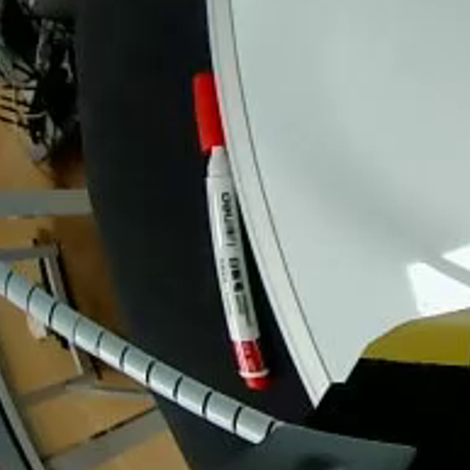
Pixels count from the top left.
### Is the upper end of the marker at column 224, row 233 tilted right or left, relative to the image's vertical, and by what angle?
Left by 9 deg.

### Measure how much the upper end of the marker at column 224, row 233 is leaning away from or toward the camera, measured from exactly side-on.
Toward by 4 deg.

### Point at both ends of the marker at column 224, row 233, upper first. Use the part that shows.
column 211, row 73 and column 261, row 388

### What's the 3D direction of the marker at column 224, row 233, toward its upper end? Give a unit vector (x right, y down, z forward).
x=-0.13, y=-0.99, z=-0.08

